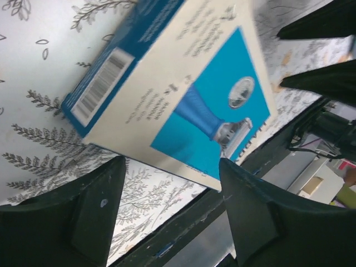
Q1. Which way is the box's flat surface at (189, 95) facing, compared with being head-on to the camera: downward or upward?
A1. Down

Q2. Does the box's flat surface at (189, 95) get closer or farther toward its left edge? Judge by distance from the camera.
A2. Closer

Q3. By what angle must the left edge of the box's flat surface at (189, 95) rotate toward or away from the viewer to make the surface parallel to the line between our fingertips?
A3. Turn it 40° away from the viewer

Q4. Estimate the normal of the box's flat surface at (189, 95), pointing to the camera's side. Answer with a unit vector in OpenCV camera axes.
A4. (0.65, 0.49, -0.58)

